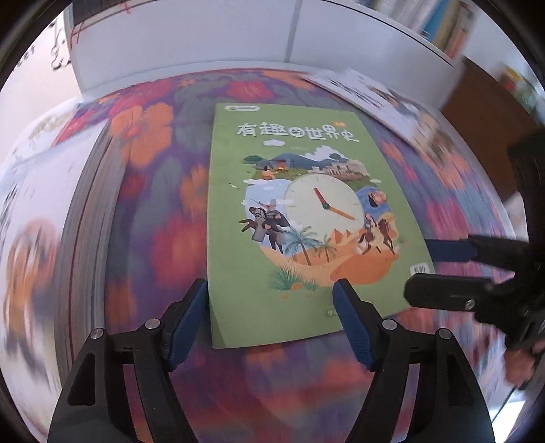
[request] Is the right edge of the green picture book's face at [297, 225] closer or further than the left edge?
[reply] Further
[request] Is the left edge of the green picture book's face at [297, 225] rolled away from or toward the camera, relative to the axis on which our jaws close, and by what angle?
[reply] 5 deg toward the camera
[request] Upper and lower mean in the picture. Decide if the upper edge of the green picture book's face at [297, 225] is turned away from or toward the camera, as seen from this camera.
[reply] Away from the camera
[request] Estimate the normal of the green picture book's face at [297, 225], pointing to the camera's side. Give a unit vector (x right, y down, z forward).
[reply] x=0.11, y=-0.48, z=-0.87
